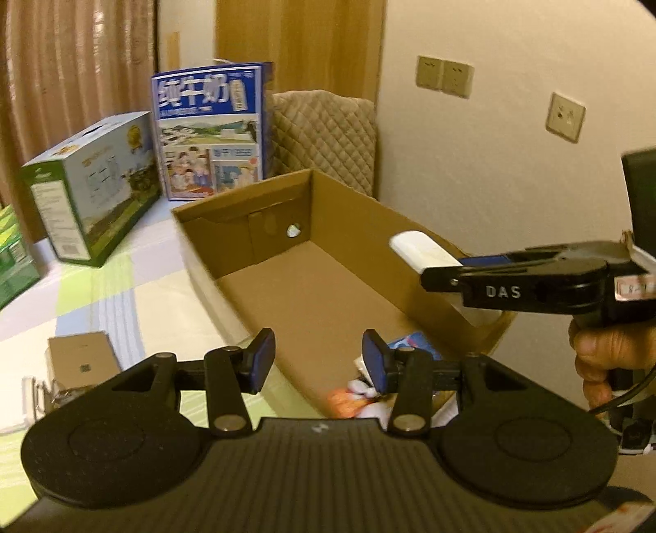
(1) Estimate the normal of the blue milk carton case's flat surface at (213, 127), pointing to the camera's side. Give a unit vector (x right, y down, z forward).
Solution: [-0.03, 0.63, -0.77]
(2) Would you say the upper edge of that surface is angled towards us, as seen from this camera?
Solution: Yes
